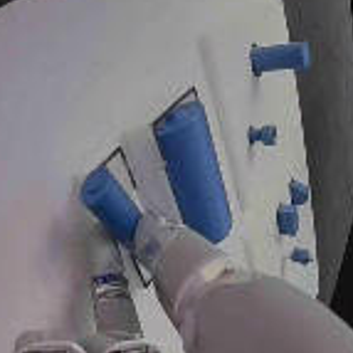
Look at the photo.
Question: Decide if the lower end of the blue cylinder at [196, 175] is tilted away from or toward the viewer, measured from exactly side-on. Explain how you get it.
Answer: Ends: lower [218, 241]; upper [174, 108]
Axis, upper to lower (right, down, forward): x=0.38, y=0.85, z=0.37
Result: away

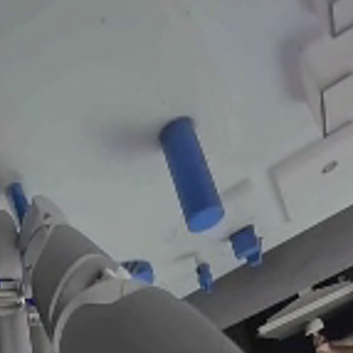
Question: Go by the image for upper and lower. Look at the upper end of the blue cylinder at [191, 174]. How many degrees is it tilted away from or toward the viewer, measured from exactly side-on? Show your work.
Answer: Ends: upper [171, 122]; lower [210, 227]
Axis, lower to upper (right, down, forward): x=-0.33, y=-0.79, z=0.52
Result: 31° away

